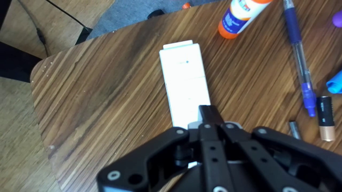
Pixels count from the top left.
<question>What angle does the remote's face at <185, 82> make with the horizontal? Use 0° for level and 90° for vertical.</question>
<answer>2 degrees</answer>
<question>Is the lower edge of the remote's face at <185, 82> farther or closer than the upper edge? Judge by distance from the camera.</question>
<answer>closer</answer>
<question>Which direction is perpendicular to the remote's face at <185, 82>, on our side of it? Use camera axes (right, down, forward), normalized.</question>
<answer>[0.00, -0.07, -1.00]</answer>
